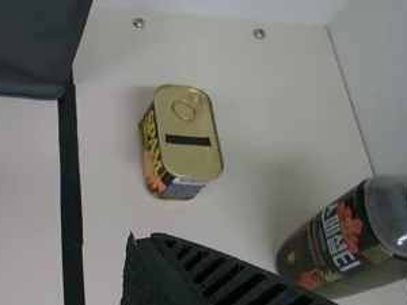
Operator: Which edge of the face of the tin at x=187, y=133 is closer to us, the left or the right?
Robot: the left edge
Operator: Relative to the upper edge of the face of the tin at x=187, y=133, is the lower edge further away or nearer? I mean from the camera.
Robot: nearer
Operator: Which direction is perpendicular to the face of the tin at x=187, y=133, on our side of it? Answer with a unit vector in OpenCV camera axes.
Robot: (0.39, -0.54, -0.75)
